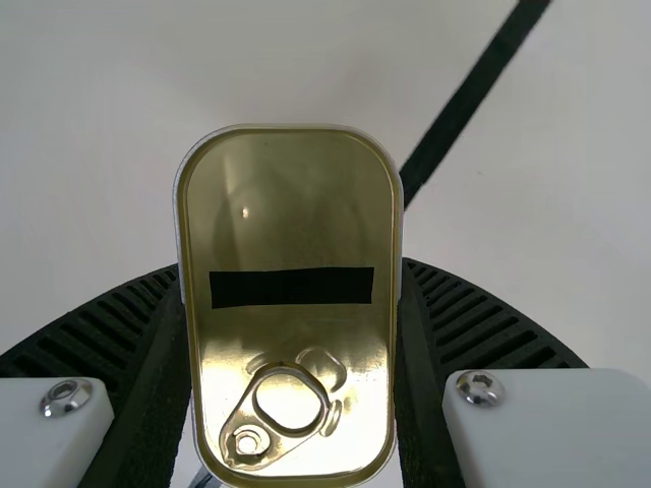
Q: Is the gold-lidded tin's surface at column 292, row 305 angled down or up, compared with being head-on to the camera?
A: down
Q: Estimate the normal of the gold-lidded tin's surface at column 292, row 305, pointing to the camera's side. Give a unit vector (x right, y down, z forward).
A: x=0.04, y=0.10, z=-0.99
